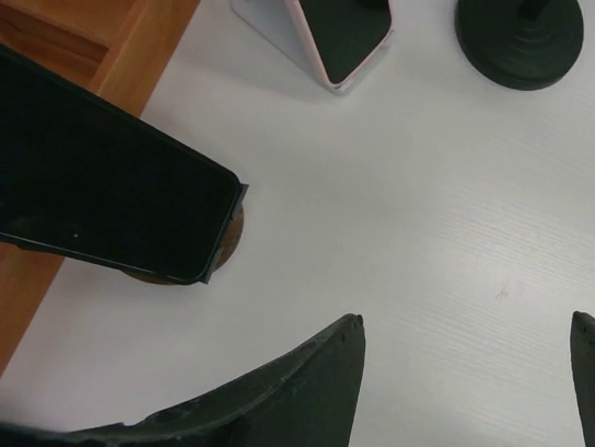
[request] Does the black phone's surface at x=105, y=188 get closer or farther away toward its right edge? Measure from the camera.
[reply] Farther away.
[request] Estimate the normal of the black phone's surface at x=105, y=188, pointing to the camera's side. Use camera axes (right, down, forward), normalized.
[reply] [0.68, 0.21, -0.70]
